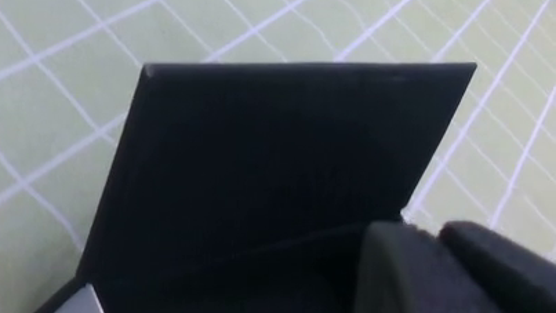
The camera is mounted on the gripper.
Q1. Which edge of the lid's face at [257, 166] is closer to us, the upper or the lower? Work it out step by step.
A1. Normal (right, down, forward): x=0.69, y=0.52, z=-0.50
Result: the upper edge

